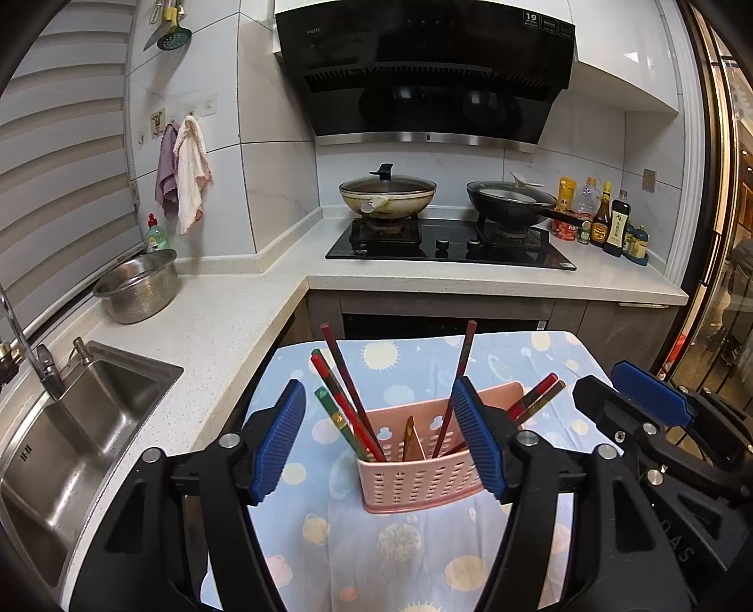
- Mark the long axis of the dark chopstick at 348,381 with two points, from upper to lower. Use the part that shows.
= 324,323 and 373,439
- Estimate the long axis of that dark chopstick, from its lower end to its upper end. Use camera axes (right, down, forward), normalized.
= (-0.27, -0.88, -0.38)
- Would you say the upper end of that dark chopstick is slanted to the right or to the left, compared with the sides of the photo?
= To the left.
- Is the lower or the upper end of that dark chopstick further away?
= The lower end.
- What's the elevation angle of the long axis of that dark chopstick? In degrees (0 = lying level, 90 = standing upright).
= 74 degrees.
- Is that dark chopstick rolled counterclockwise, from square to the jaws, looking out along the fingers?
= Yep.
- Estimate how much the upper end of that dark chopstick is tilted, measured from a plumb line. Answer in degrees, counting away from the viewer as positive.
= 10
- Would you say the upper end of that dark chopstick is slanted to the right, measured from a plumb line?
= Nope.
